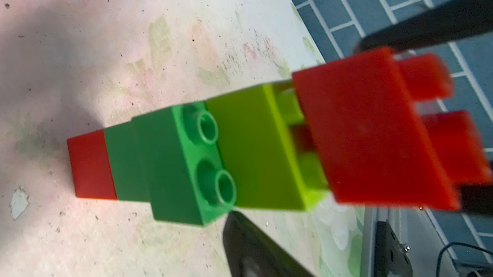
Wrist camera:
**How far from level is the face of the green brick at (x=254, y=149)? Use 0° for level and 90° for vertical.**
85 degrees

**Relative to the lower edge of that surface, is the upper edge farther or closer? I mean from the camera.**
Closer

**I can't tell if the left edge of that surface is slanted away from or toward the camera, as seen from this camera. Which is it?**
Away from the camera

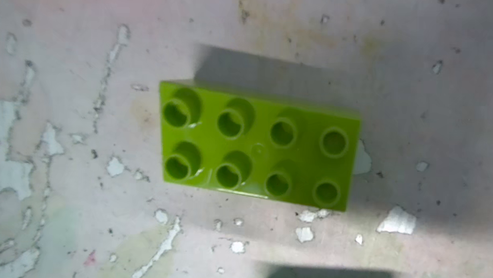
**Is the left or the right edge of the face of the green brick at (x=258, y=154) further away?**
The left edge

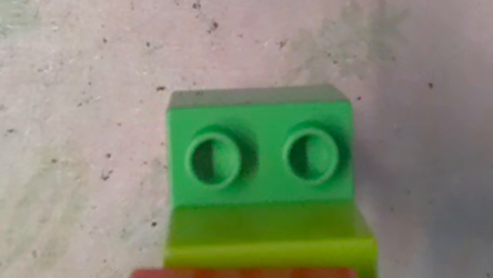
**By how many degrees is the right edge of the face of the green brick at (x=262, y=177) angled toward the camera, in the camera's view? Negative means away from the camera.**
-3

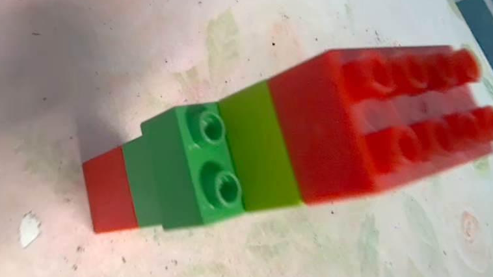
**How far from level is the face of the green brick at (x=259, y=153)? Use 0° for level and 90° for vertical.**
90 degrees

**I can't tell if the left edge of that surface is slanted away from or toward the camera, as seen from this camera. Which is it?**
Away from the camera

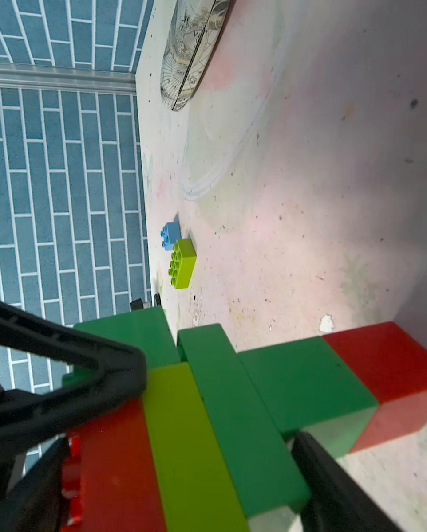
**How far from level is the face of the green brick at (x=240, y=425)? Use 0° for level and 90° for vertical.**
88 degrees

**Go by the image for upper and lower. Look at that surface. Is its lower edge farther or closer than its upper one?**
Closer

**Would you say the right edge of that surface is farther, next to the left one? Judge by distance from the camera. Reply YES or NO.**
YES

